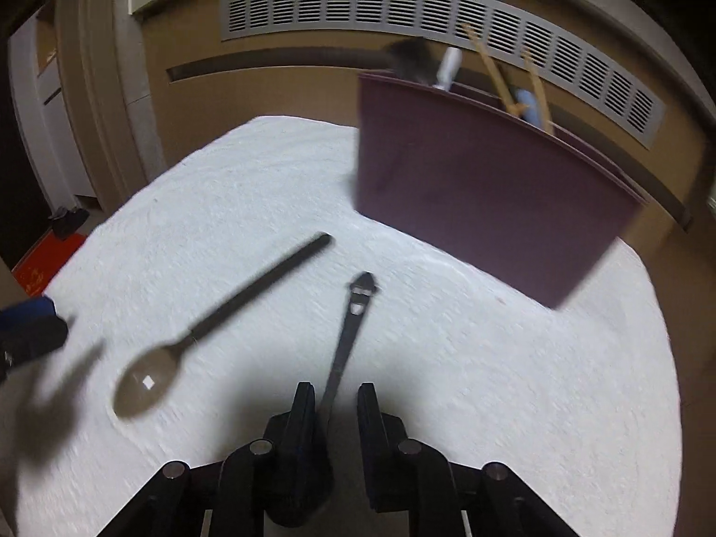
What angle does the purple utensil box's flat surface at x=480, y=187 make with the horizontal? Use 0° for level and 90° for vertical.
90 degrees.
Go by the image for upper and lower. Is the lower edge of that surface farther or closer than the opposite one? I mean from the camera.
Farther.
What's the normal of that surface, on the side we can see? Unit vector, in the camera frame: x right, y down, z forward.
x=-0.48, y=0.62, z=-0.62
